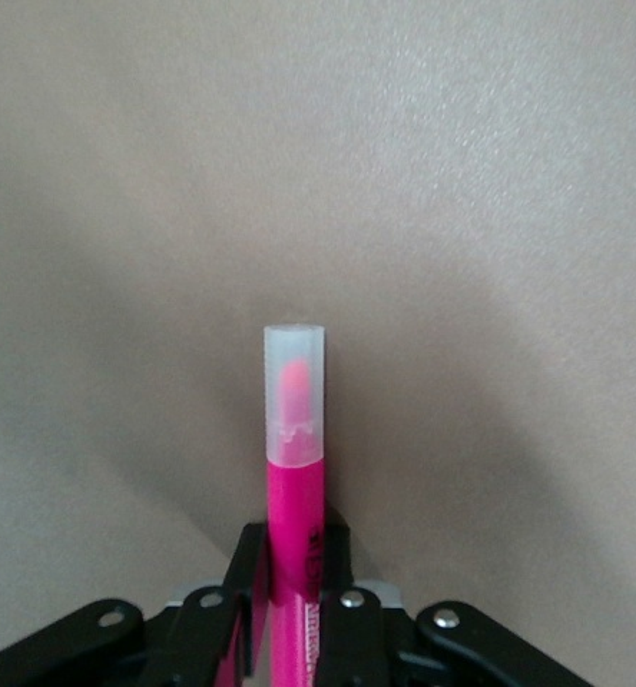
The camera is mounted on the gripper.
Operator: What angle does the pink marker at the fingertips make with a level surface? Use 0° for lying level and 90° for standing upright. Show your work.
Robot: Ends: lower (x=296, y=686); upper (x=293, y=325)
Axis, upper to lower (right, down, forward): x=0.00, y=0.99, z=0.16
Up: x=-0.17, y=0.15, z=-0.97
Result: 0°
